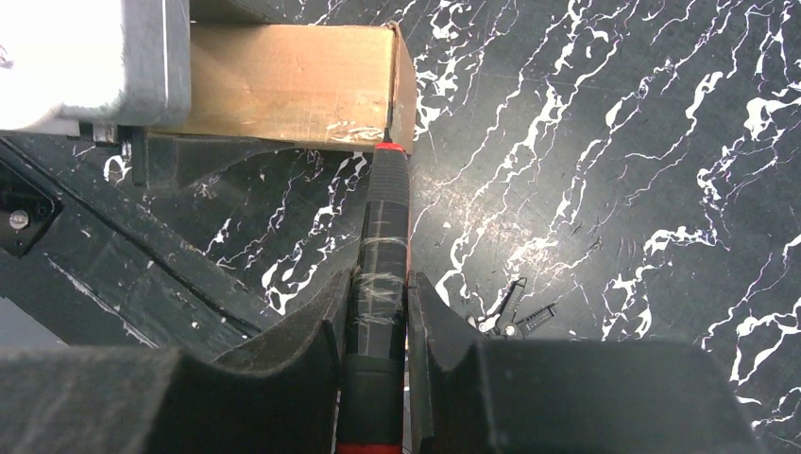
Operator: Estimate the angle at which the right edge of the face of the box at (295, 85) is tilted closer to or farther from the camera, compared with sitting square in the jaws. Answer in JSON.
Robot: {"direction": "closer", "degrees": 8}
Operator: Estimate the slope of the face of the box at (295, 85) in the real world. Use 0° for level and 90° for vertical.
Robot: 8 deg
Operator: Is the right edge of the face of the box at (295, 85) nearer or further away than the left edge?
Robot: nearer
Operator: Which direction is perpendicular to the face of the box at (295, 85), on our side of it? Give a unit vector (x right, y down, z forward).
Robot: x=-0.12, y=0.06, z=-0.99
